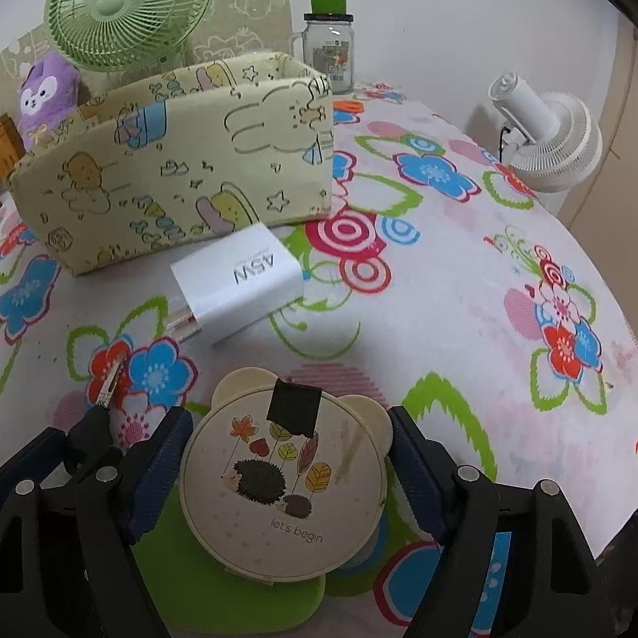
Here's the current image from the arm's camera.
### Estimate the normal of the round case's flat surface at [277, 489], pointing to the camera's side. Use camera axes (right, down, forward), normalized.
x=0.07, y=-0.52, z=-0.85

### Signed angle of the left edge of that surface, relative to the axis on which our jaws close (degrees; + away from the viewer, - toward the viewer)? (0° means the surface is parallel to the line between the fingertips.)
1

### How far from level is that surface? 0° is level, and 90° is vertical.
3°

